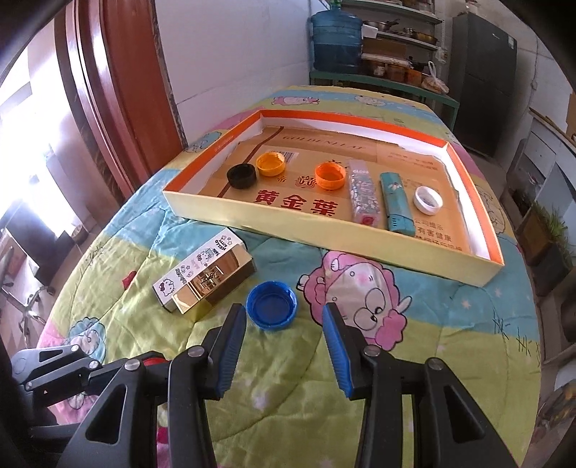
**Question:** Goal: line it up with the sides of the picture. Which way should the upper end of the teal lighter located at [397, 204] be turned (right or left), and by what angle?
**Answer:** Turn it right by 14°.

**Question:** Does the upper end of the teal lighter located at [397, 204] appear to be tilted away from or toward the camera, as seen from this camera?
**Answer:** Away from the camera.

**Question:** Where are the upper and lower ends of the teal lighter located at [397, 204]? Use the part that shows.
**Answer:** [388, 171] and [404, 238]

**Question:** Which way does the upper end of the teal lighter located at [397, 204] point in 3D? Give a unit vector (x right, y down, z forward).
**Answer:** x=0.16, y=-0.78, z=0.61

